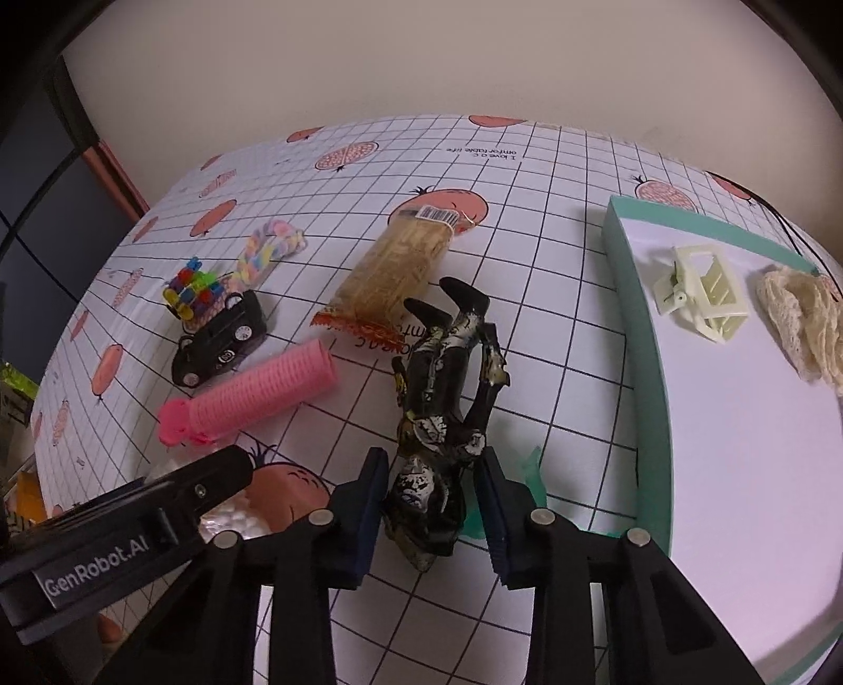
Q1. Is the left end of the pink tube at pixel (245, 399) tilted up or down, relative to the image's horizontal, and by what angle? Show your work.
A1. Ends: left (158, 437); right (334, 363)
Result: Down by 23°

